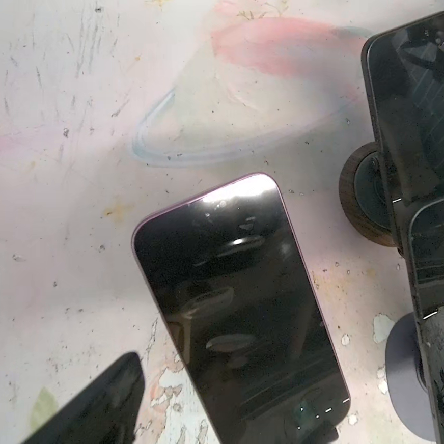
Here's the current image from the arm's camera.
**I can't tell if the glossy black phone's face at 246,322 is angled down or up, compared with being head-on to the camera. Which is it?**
down

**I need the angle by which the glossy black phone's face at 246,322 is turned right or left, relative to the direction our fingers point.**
20° right

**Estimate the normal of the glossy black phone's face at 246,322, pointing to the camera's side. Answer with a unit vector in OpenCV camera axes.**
(0.10, 0.23, -0.97)

